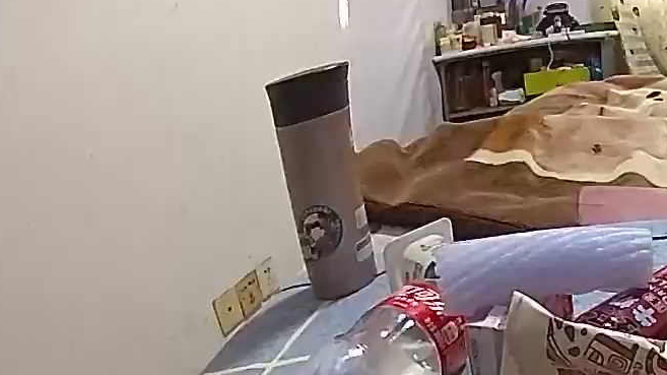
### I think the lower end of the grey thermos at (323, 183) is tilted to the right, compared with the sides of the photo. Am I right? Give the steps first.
Ends: lower (348, 296); upper (306, 69)
Result: Yes

